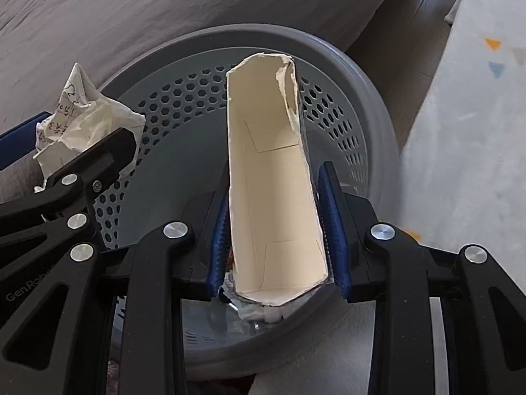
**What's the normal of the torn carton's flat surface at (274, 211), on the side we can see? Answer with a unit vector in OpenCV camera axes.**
(-0.14, -0.32, -0.94)

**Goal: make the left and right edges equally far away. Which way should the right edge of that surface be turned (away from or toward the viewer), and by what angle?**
turn it away from the viewer by 7°

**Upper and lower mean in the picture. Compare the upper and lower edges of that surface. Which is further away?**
upper

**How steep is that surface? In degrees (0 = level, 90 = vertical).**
6°

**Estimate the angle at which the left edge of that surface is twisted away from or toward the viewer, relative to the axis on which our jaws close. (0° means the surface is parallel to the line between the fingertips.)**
away by 6°

